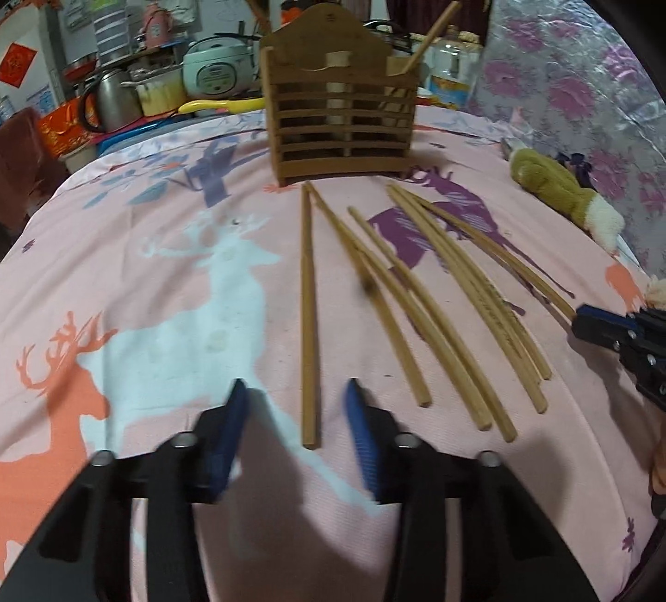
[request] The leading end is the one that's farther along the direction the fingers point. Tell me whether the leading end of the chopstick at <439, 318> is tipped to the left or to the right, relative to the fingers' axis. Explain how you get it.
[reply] Ends: upper <348, 207>; lower <513, 440>
Axis, lower to upper (right, down, forward): (-0.41, -0.72, 0.56)
Fingers: (-0.13, -0.22, 0.97)
Result: Left
